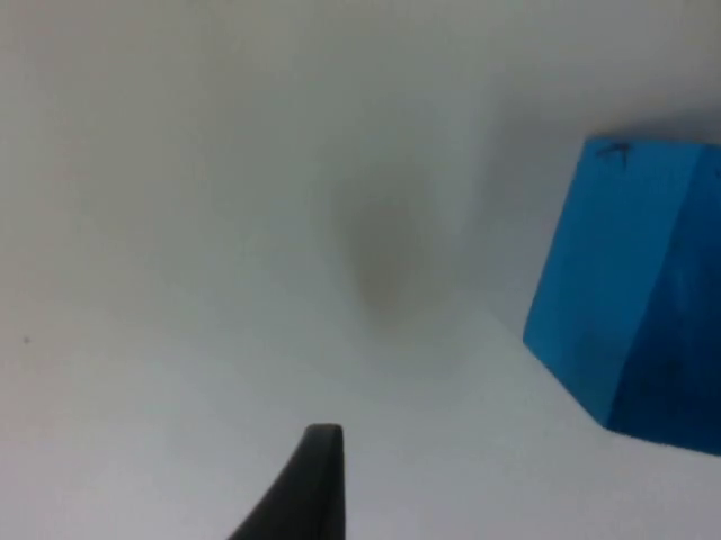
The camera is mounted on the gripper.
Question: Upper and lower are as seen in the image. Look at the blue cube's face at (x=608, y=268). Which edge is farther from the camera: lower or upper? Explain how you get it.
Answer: Normal (right, down, forward): [-0.96, -0.24, -0.12]
Result: The upper edge

